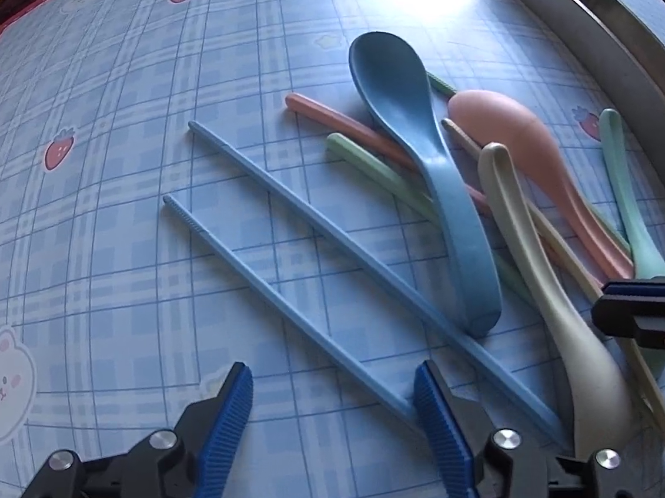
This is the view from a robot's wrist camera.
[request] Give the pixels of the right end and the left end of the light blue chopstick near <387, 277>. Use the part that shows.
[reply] <573, 443> and <190, 120>
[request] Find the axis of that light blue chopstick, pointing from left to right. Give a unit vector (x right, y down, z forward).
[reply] (0.74, 0.62, -0.26)
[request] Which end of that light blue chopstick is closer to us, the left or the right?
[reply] Right
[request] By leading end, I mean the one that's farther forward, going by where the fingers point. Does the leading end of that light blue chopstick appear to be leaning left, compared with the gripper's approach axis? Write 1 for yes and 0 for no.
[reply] 1
